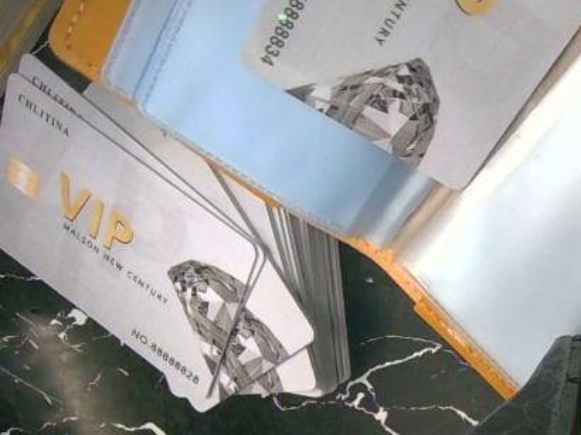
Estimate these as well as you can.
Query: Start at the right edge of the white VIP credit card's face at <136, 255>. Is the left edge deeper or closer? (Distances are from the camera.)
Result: Deeper
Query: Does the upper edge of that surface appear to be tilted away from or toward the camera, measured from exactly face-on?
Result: Toward the camera
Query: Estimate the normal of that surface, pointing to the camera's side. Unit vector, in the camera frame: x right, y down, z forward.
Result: [-0.65, 0.16, -0.74]
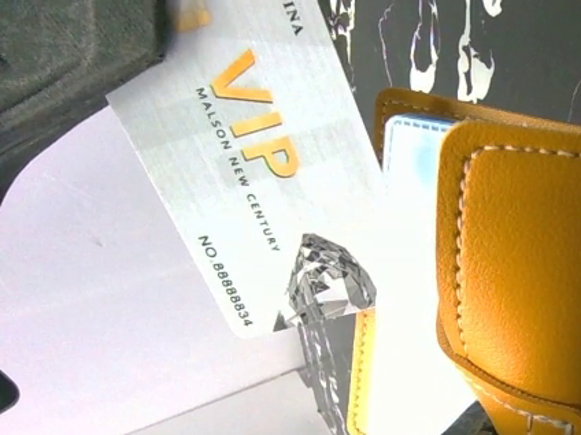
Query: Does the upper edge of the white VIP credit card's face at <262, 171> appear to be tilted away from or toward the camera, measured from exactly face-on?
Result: Toward the camera
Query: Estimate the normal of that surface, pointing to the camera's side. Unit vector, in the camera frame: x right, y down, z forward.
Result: [-0.41, 0.29, -0.87]
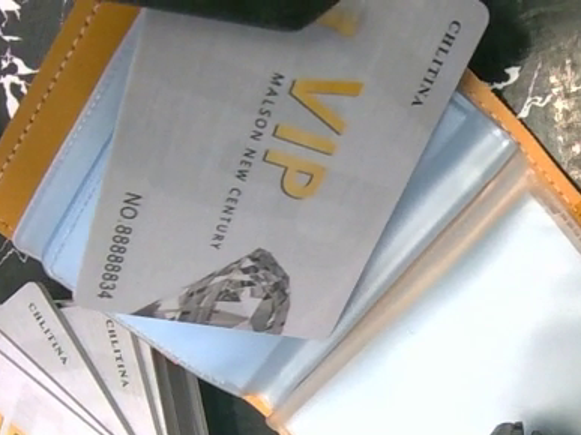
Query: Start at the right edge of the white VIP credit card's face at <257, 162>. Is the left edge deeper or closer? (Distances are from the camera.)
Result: Closer
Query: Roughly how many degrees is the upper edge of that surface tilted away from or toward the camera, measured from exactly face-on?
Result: 26° toward the camera
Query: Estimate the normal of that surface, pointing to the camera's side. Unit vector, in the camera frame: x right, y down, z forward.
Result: [0.18, 0.50, -0.85]
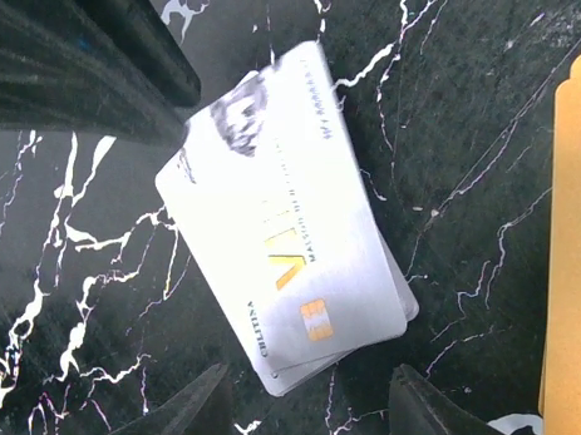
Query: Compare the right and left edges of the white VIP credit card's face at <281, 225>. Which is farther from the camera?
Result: The left edge
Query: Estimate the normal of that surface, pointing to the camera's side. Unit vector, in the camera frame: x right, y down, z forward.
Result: [-0.52, -0.02, -0.85]
